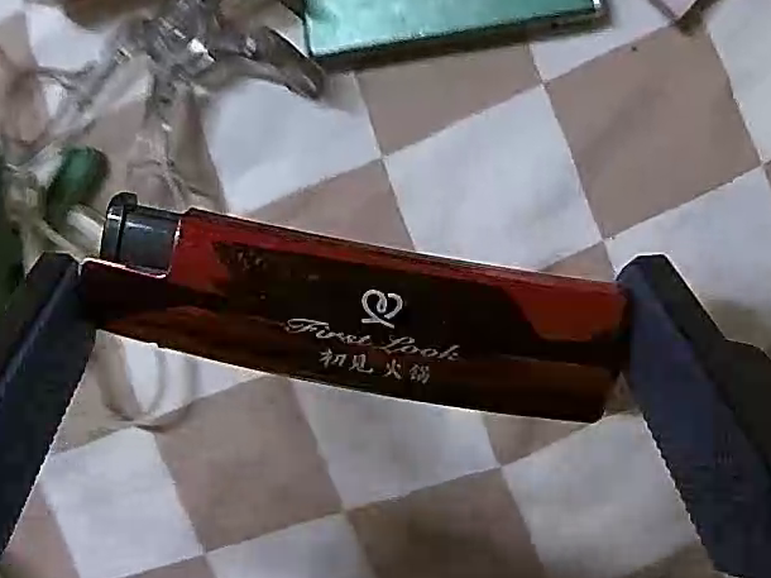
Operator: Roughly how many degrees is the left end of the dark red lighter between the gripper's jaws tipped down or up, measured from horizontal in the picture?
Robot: Up by 12 deg
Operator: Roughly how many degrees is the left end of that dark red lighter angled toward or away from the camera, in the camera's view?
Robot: Away by 3 deg
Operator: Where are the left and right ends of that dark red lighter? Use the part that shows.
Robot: (84,249) and (629,364)
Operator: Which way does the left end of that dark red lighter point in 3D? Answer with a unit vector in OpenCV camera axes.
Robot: (-0.98, -0.20, 0.02)
